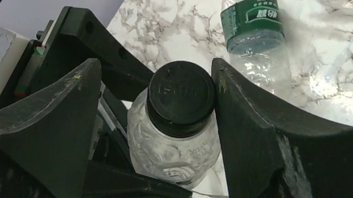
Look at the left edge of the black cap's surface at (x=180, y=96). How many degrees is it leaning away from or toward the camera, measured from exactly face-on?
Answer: 5° toward the camera
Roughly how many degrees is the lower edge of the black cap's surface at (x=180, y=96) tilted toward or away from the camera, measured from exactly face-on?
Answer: 17° toward the camera
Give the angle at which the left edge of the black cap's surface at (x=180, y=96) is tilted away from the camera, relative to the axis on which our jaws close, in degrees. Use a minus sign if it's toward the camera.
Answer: -3
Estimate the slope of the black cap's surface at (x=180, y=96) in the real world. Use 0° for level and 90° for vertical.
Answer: 46°
